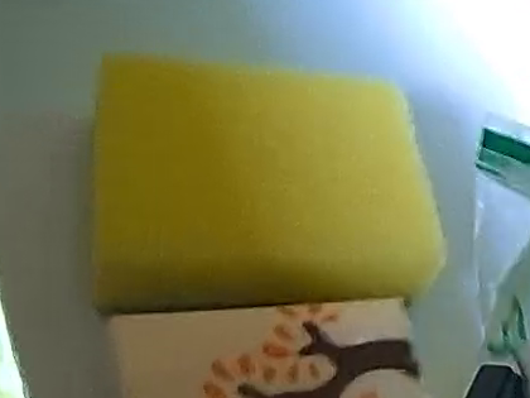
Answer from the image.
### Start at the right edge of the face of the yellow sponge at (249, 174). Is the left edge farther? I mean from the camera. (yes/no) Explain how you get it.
Normal (right, down, forward): (0.23, -0.53, -0.81)
Result: No

